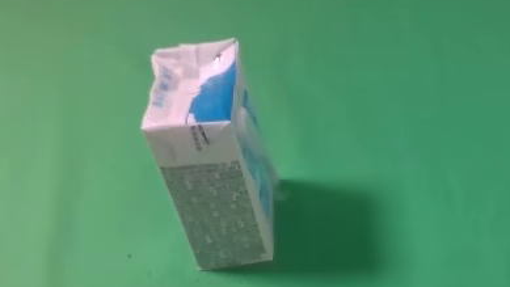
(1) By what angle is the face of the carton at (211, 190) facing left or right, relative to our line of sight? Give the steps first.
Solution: Normal (right, down, forward): x=0.01, y=0.68, z=-0.73
Result: left by 2°
